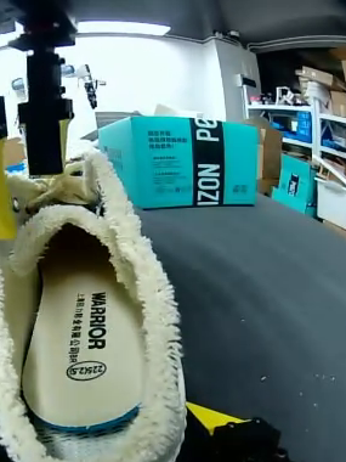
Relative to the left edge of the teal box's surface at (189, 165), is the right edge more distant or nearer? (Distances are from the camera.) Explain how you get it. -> Normal (right, down, forward): x=0.37, y=0.34, z=-0.86
Result: More distant
